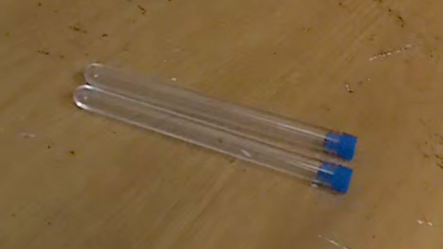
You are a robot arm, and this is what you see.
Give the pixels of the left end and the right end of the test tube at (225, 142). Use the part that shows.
(74, 92) and (350, 183)
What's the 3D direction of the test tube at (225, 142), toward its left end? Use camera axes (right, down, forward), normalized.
(-0.93, -0.30, 0.21)
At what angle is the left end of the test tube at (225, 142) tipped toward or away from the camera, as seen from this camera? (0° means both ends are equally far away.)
12 degrees away from the camera
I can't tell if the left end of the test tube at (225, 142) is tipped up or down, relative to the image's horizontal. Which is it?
Up
